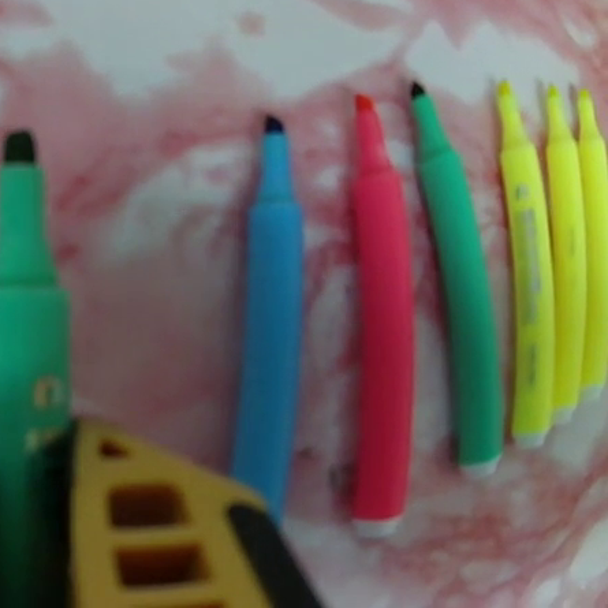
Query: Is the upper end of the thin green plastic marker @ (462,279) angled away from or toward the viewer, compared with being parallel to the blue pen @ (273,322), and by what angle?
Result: Toward the viewer by 7°.
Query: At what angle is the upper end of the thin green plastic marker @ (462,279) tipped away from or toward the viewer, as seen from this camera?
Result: Away from the viewer by 2°.
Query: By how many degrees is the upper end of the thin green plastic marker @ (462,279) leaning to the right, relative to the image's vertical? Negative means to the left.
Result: -8
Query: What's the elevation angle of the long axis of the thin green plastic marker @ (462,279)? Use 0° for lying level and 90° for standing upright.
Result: 1°.
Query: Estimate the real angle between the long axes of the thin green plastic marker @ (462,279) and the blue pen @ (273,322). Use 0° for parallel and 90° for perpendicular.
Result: 9°.
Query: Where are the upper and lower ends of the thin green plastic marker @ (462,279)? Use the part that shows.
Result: (416,82) and (472,478)
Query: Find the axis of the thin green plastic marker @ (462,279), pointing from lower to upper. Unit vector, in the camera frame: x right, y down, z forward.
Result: (-0.15, -0.99, 0.05)
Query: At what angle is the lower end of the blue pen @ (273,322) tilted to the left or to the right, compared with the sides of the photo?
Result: To the left by 2°.
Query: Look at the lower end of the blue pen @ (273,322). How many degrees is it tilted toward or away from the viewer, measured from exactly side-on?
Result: Toward the viewer by 7°.
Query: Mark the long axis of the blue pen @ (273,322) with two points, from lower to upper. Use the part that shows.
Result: (253,522) and (269,116)
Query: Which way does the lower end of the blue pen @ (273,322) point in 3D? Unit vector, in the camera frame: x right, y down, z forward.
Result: (0.01, 0.99, -0.13)
